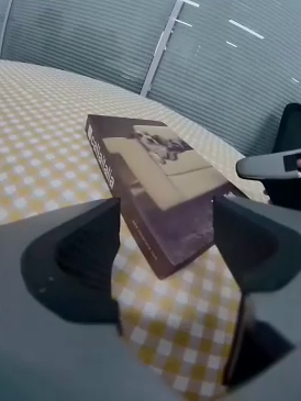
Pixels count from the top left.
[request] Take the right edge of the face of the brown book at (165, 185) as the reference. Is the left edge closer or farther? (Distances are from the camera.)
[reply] closer
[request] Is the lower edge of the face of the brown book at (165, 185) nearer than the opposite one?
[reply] yes
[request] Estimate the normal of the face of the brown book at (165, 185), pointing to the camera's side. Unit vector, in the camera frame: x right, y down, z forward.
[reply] [0.31, -0.61, -0.73]
